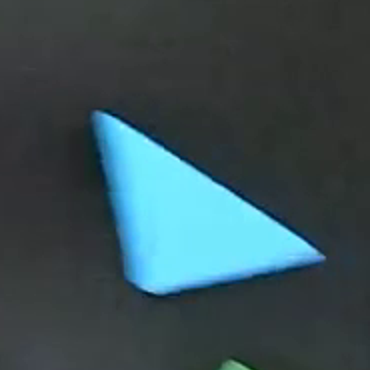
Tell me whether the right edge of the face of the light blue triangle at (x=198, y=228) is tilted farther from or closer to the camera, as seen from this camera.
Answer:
farther from the camera
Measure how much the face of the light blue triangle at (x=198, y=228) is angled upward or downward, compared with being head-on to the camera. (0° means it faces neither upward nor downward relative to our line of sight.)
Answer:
downward by 13°
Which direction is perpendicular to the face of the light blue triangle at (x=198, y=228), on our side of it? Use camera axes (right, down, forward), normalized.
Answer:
[0.44, 0.16, -0.89]
